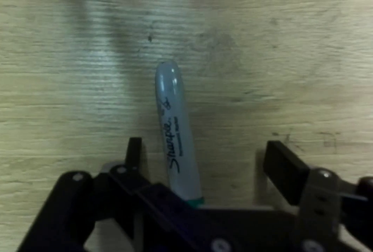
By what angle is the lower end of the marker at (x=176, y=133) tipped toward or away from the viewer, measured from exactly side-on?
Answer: 6 deg toward the viewer.
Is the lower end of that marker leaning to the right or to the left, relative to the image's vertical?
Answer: To the right.
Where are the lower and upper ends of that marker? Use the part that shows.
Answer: (x=188, y=207) and (x=164, y=62)
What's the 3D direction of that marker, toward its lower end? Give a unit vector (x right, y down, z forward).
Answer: (0.17, 0.98, -0.12)
